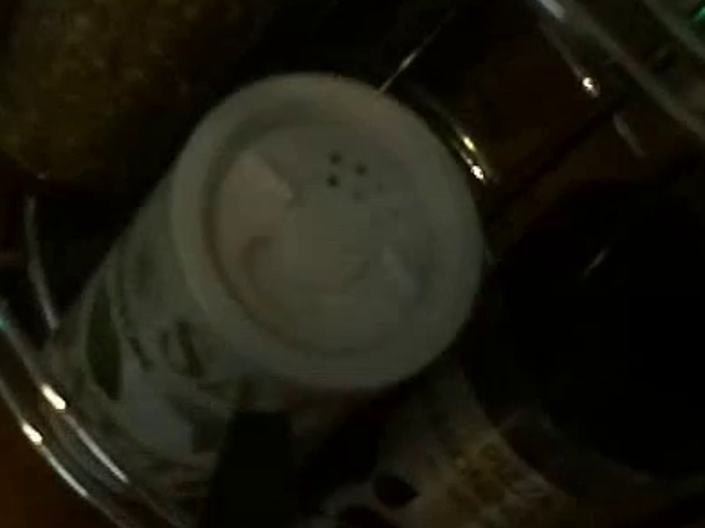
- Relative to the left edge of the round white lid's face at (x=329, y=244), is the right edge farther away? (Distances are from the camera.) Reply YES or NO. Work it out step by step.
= Normal (right, down, forward): (0.27, -0.29, -0.92)
Result: YES
